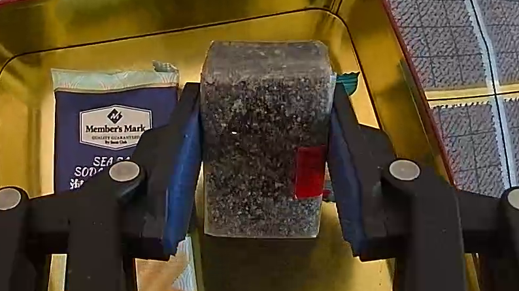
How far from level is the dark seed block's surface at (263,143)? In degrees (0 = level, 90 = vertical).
46°
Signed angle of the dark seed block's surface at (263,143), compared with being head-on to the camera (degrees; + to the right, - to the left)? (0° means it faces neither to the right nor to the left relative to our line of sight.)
-1
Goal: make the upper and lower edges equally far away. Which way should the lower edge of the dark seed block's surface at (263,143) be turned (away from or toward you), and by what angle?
turn it 35° toward me
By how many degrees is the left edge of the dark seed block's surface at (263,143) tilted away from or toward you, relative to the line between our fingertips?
1° away
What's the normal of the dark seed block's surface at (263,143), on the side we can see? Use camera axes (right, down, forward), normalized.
(-0.03, 0.57, -0.82)
